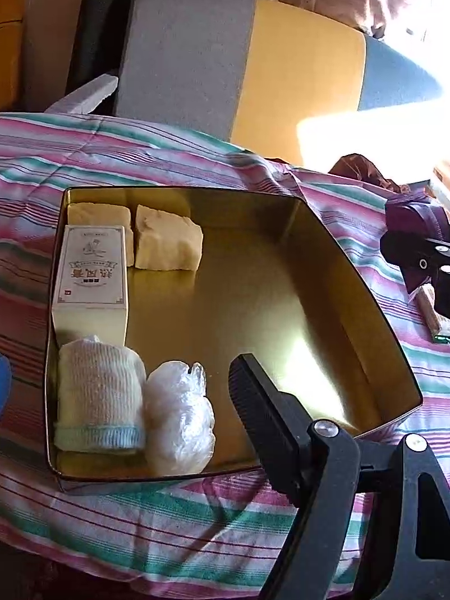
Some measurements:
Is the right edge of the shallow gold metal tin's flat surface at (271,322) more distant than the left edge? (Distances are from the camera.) yes
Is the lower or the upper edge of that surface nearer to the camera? lower
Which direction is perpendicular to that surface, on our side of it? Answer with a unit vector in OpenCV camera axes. (0.28, -0.65, -0.71)
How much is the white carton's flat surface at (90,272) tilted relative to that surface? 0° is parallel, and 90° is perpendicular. 3°
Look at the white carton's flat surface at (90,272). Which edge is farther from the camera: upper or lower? upper
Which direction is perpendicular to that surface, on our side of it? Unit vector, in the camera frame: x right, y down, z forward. (0.24, -0.68, -0.69)
